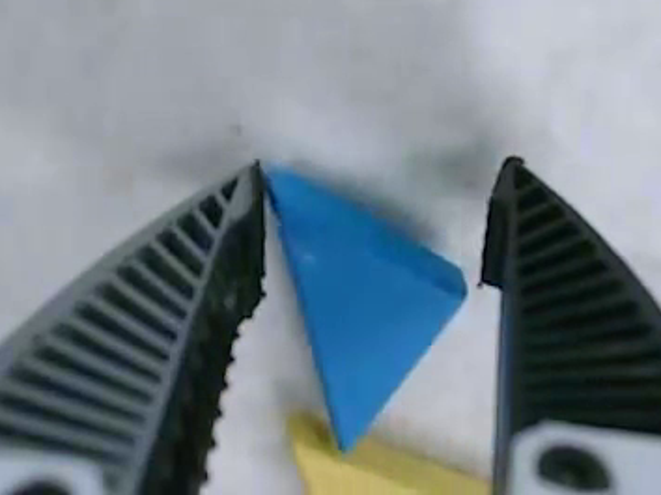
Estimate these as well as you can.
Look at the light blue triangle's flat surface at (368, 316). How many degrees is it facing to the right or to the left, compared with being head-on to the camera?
right by 3 degrees
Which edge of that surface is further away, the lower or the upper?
lower
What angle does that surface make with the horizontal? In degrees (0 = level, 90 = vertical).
3 degrees
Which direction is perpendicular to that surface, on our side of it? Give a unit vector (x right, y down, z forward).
[0.00, 0.56, -0.83]
